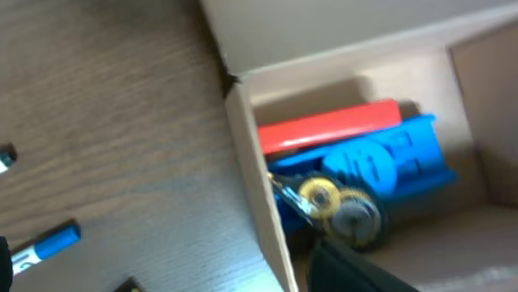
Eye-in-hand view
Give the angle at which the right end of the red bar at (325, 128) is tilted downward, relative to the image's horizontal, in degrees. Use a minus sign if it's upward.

-13

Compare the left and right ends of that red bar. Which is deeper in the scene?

right

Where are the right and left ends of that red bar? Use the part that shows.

(399, 111) and (260, 142)

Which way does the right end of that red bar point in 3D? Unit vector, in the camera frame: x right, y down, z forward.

x=0.97, y=-0.23, z=0.10

